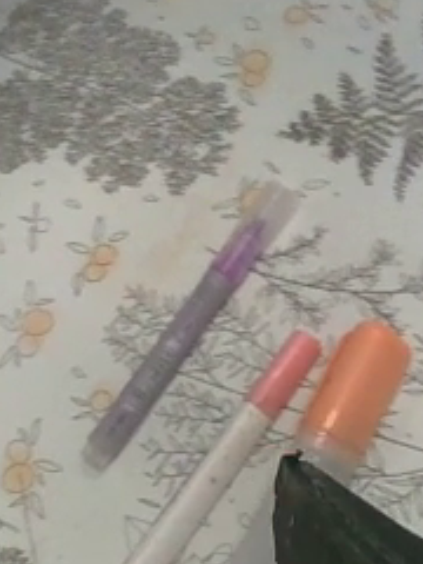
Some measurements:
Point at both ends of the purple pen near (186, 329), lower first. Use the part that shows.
(88, 464) and (286, 190)
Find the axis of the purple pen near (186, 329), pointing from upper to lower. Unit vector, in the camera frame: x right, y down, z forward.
x=-0.57, y=0.80, z=-0.18
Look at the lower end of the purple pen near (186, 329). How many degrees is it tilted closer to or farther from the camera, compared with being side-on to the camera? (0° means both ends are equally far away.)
7° closer
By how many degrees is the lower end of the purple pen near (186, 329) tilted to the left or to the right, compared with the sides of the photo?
36° left
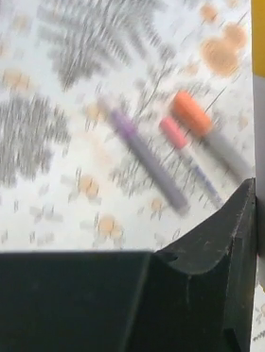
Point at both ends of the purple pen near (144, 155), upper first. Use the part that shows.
(103, 98) and (184, 210)
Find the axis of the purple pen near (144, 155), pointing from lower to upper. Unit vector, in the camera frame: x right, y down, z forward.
x=-0.56, y=-0.82, z=0.12
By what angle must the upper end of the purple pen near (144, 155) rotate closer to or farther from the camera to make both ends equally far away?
turn it 9° closer to the camera
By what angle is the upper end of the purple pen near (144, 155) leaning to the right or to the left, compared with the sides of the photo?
36° left
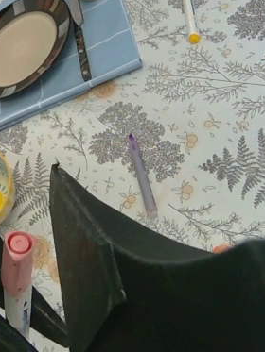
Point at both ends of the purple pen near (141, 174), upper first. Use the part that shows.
(130, 134) and (153, 216)
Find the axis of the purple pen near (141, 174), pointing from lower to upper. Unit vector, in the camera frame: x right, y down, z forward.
x=-0.21, y=-0.87, z=0.43
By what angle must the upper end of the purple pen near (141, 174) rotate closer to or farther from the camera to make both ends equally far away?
turn it 26° closer to the camera
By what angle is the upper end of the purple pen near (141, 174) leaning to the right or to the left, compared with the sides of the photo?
16° left
